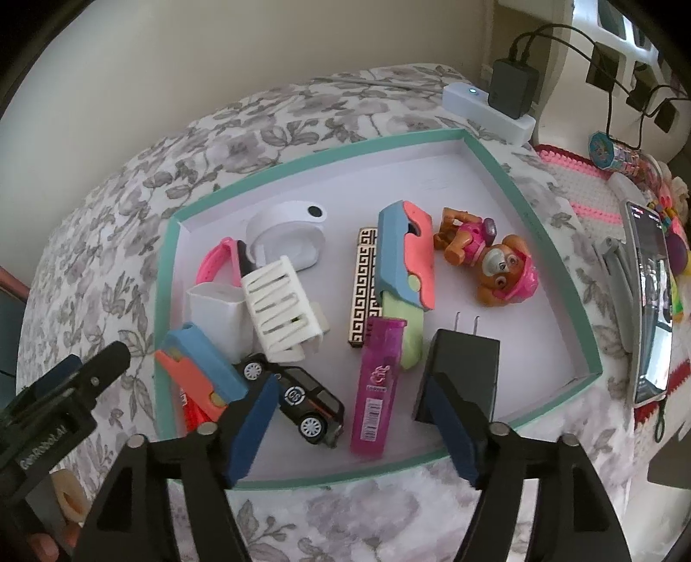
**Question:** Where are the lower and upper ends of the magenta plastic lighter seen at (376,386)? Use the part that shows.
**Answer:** (363,456) and (388,317)

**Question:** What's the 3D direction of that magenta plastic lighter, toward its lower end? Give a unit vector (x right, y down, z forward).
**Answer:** [-0.13, 0.99, -0.02]

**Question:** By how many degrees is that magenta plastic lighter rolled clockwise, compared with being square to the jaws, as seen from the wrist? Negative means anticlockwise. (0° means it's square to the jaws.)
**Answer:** 8

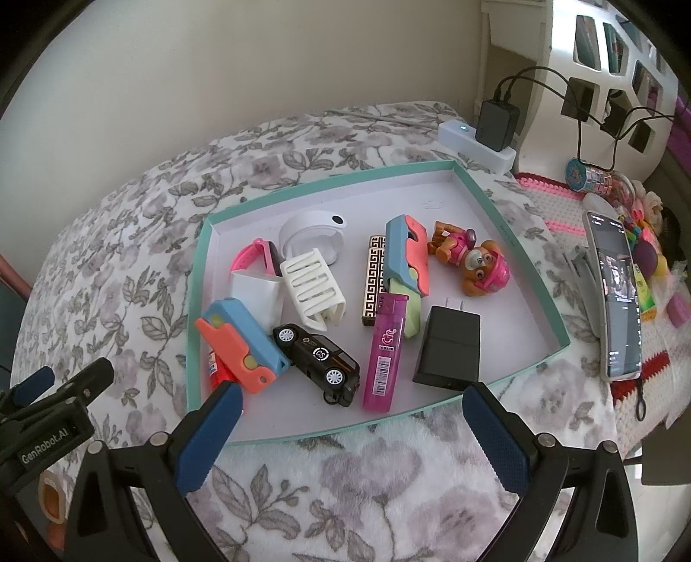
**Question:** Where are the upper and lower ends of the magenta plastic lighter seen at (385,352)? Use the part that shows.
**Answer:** (394,293) and (375,411)

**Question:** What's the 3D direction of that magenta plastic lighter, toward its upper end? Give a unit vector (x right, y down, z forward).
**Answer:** [0.16, -0.98, 0.13]

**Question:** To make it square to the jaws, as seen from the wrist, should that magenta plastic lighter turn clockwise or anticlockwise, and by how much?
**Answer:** turn it 9° anticlockwise

